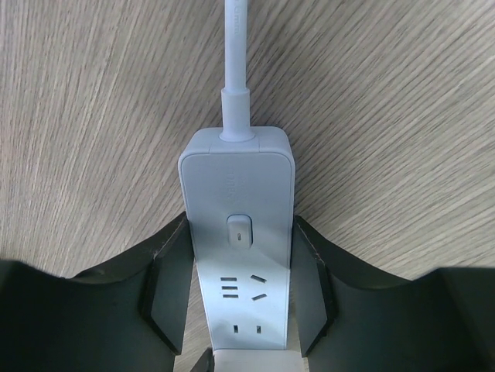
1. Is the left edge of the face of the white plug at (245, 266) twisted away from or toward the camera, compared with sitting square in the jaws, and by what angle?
Away from the camera by 5 deg
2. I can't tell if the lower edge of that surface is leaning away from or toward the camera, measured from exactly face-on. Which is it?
Away from the camera
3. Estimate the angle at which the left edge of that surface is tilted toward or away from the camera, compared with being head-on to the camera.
Away from the camera by 7 deg
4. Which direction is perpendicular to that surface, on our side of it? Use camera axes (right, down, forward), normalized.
x=-0.09, y=0.51, z=-0.86
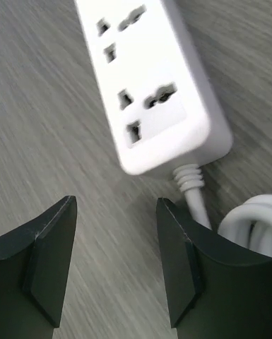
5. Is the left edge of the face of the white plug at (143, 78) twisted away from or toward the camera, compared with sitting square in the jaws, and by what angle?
Away from the camera by 36 deg
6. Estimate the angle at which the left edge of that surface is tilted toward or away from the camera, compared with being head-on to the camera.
Away from the camera by 33 deg
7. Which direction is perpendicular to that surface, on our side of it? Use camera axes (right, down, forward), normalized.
x=-0.54, y=-0.05, z=-0.84
